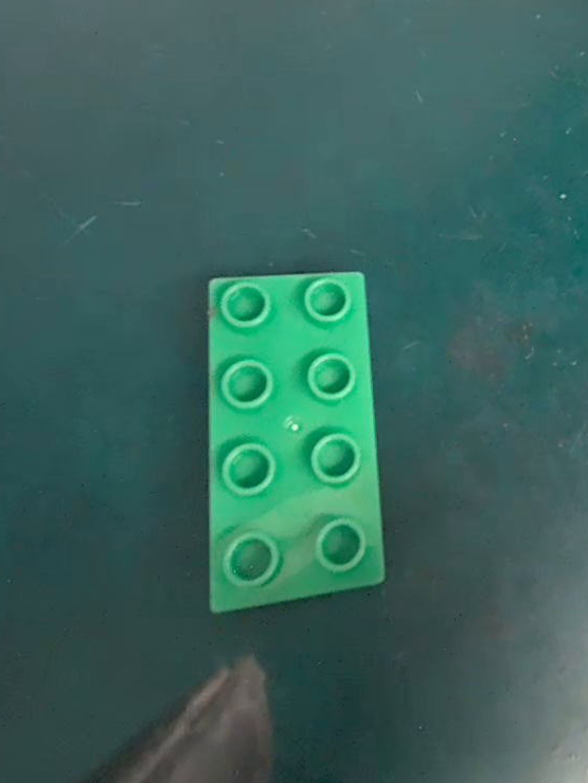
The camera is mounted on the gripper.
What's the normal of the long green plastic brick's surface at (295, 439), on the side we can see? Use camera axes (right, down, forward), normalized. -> [-0.09, -0.24, -0.97]
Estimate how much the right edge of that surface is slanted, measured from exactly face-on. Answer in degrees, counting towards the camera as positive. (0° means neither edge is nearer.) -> 5
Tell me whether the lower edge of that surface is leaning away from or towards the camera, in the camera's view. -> Towards the camera.
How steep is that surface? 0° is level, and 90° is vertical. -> 1 deg.
